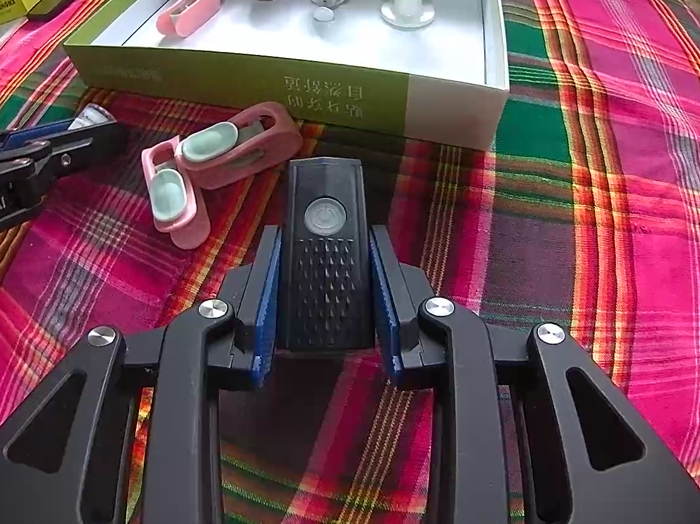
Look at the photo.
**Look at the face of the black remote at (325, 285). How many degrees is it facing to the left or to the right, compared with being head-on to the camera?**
Left by 4 degrees.

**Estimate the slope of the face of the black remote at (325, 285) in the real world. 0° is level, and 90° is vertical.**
4 degrees.

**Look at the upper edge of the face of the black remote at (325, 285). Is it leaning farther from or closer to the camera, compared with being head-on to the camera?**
Farther.

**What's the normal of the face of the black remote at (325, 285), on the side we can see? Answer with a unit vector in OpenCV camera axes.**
x=-0.01, y=-0.29, z=-0.96

